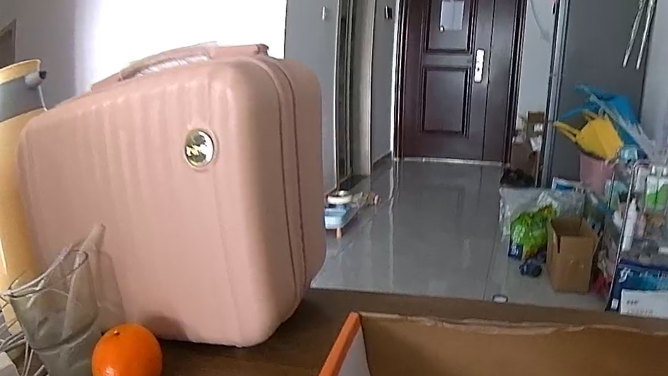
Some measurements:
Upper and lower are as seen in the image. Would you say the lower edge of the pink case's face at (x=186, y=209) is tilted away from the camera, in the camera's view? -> yes
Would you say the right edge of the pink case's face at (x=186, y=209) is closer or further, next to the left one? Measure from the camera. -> closer
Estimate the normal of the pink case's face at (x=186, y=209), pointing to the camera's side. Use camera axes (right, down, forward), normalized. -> [-0.29, 0.28, -0.92]
